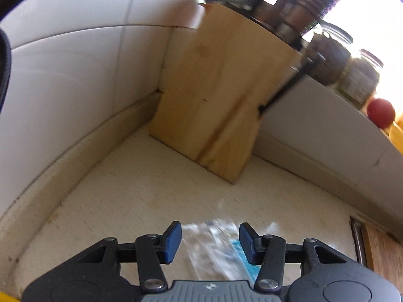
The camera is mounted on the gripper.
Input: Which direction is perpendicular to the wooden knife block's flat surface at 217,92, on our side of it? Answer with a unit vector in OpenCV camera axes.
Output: [-0.47, 0.43, -0.77]
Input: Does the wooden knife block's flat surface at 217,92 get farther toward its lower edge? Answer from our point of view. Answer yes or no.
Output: yes
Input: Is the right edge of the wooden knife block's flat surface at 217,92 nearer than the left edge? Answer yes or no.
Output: yes
